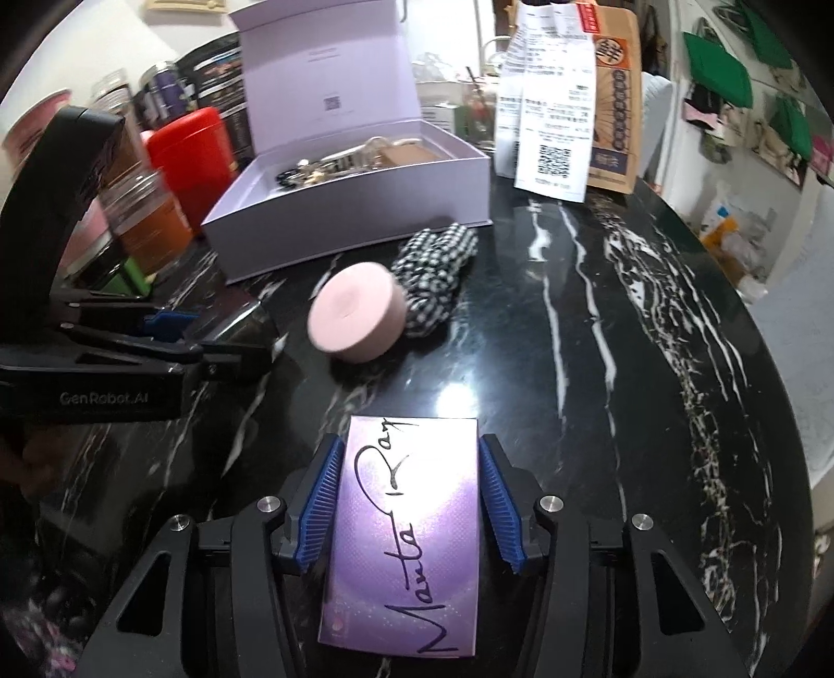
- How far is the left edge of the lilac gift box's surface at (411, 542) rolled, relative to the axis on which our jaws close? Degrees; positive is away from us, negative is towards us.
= 5
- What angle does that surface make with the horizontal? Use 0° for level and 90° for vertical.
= 1 deg
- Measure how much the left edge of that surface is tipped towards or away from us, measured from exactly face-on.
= away by 4 deg
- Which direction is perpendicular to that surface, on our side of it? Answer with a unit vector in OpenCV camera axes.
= x=-0.06, y=-0.66, z=-0.75
